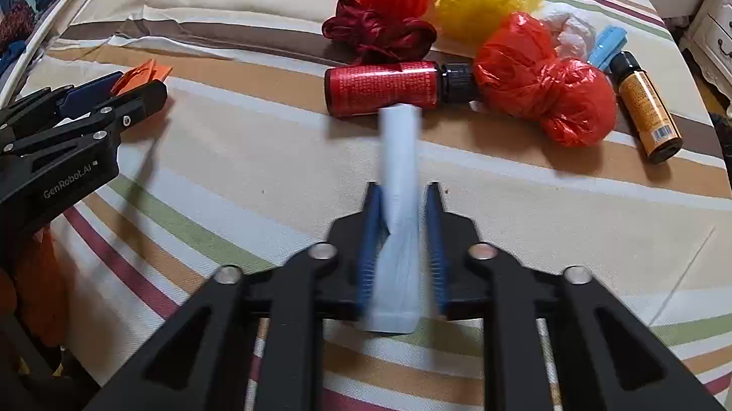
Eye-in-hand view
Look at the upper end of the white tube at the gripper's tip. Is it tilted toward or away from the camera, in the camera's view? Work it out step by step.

Ends: upper column 401, row 104; lower column 399, row 333
Axis, lower to upper (right, down, forward): x=0.05, y=-0.96, z=0.26
Result: away

